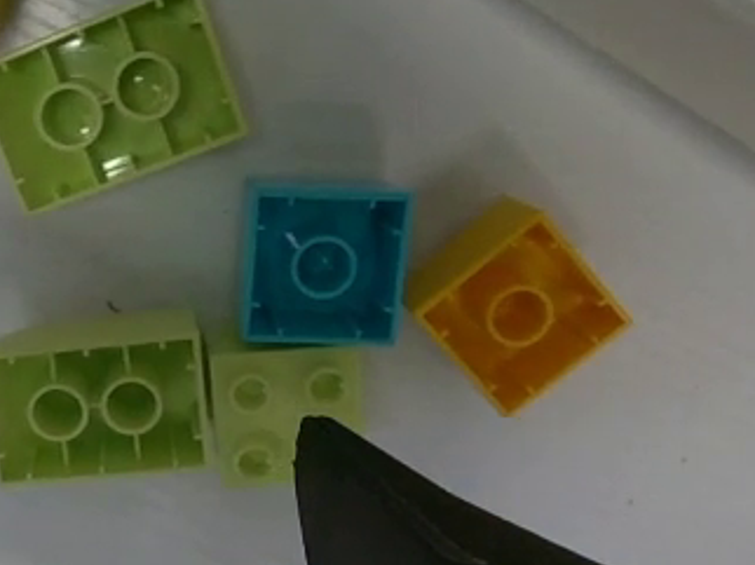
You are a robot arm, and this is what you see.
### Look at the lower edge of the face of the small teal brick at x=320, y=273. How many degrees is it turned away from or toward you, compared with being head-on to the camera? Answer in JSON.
{"direction": "away", "degrees": 11}

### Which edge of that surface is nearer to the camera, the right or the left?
The left edge.

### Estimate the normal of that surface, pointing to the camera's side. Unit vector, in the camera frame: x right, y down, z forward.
(0.22, 0.20, -0.95)

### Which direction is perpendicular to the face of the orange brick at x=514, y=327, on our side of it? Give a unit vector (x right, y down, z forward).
(0.21, 0.14, -0.97)

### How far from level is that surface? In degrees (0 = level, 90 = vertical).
7 degrees.

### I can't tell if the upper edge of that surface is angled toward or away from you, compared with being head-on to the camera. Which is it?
Toward.

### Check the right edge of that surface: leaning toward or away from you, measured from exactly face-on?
Away.

